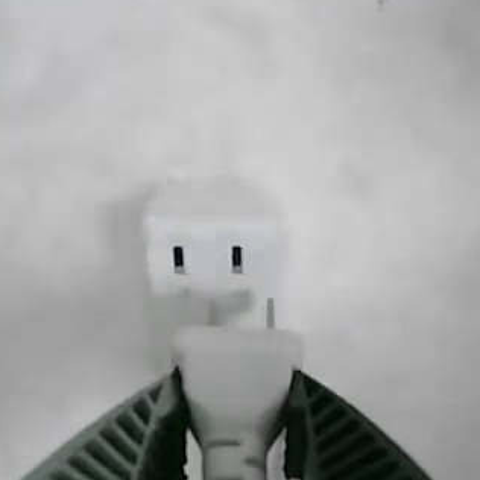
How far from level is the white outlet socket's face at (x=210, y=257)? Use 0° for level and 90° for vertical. 0°
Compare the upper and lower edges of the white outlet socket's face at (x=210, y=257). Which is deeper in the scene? lower
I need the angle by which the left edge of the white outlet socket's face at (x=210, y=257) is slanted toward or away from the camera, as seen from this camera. away by 3°
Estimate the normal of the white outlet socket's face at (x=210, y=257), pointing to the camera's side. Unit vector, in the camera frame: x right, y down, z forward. (0.00, 0.42, -0.91)
